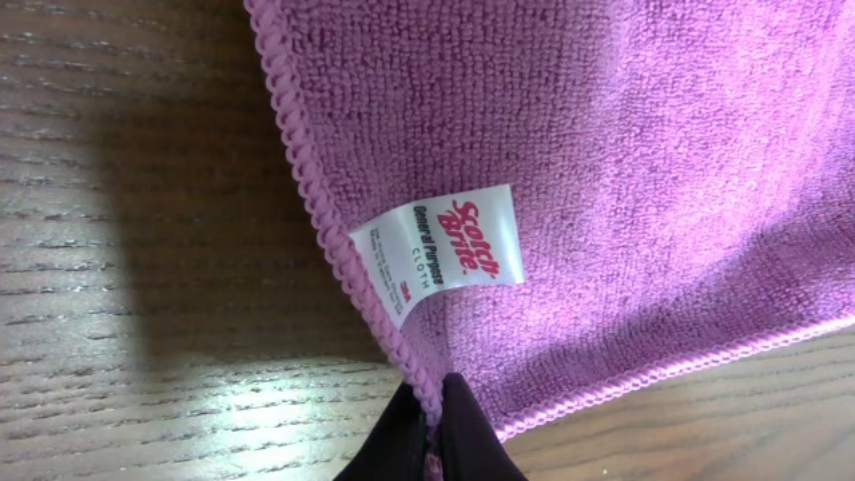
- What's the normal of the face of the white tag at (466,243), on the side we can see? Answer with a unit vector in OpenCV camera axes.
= x=0.18, y=0.36, z=-0.92
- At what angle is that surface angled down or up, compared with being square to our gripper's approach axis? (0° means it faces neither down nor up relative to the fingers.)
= up by 5 degrees
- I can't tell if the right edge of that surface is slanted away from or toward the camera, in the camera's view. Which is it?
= away
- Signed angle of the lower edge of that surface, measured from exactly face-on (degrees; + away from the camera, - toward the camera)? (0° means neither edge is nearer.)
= 22
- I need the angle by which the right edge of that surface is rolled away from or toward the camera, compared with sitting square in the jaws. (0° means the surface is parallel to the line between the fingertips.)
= away by 11 degrees
